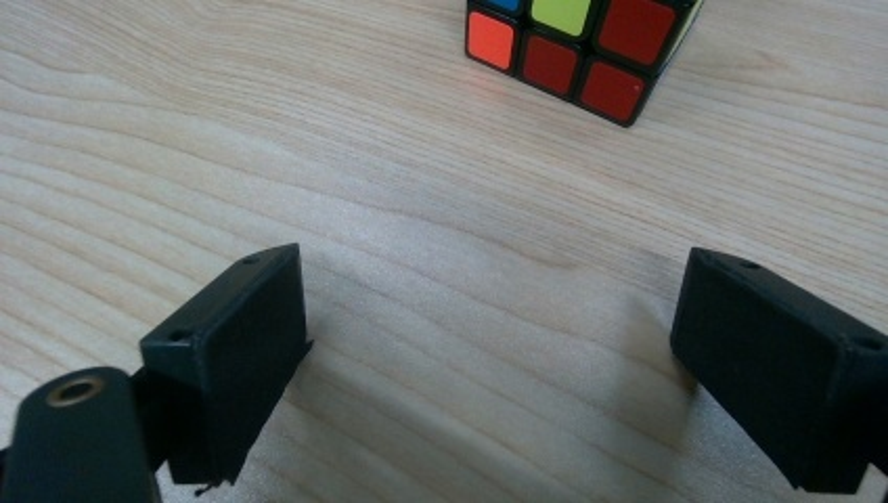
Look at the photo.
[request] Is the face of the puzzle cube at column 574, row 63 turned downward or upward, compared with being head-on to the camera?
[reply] down
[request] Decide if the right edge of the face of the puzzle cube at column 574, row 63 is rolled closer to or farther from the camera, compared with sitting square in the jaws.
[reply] closer
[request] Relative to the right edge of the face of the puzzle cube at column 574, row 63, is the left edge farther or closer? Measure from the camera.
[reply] farther
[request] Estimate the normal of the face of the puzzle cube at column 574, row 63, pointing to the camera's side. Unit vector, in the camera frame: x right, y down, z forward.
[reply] (-0.53, 0.74, -0.42)
